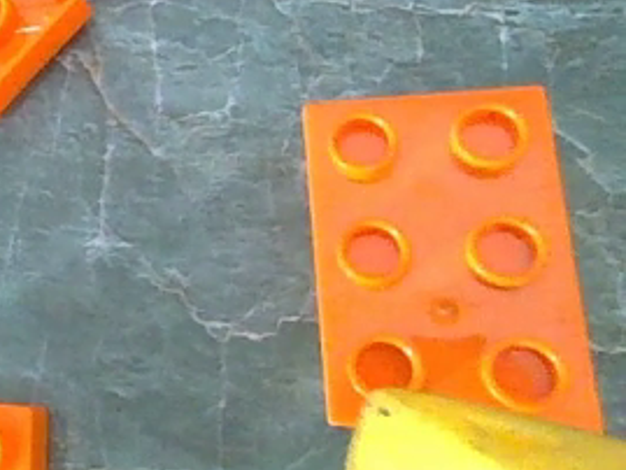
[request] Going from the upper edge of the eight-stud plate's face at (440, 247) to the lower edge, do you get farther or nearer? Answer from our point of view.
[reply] Nearer.
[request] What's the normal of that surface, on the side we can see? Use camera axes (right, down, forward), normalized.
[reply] (-0.03, -0.18, -0.98)
